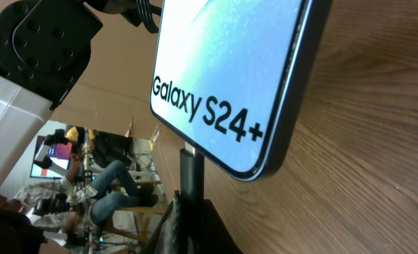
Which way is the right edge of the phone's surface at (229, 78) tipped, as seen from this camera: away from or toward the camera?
Toward.
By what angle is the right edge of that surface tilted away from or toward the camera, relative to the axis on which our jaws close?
Toward by 55 deg.
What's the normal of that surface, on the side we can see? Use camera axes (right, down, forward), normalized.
(-0.79, -0.05, -0.61)
